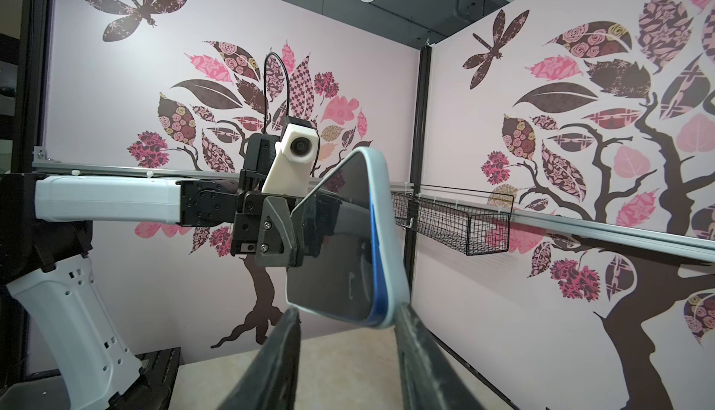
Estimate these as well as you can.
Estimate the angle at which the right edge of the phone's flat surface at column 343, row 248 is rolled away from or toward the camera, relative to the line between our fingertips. 65 deg toward.
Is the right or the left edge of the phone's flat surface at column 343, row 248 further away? Left.
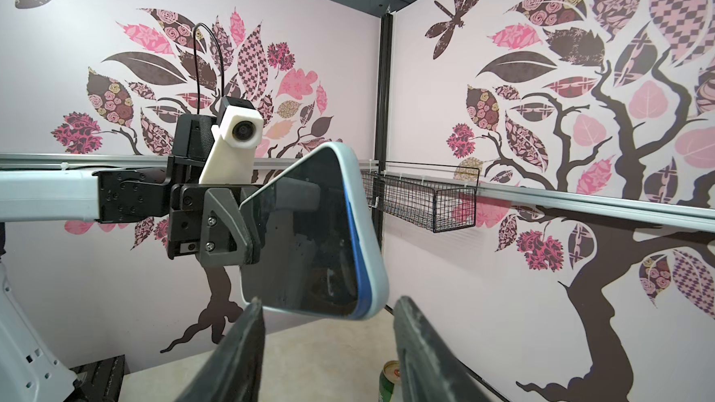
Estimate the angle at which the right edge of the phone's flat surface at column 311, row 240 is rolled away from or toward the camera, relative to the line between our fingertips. 55 deg toward.
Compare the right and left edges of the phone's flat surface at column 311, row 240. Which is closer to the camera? Right.
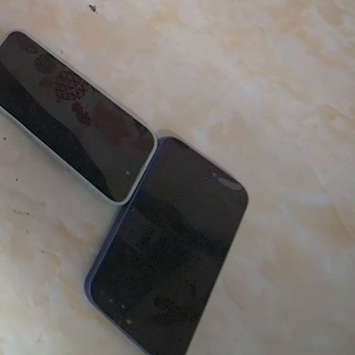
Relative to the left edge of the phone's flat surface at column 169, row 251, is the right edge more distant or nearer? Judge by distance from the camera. More distant.
